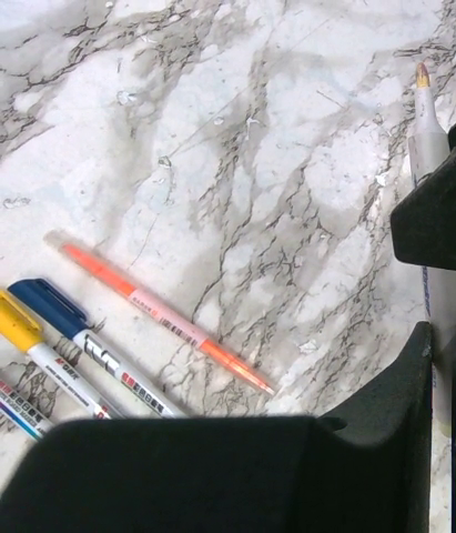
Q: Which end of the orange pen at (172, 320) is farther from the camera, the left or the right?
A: Left
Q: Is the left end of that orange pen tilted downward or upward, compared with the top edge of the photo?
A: Up
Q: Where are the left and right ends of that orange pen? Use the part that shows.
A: (49, 234) and (274, 392)
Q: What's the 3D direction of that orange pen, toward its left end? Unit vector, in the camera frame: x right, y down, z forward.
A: [-0.75, -0.61, 0.24]
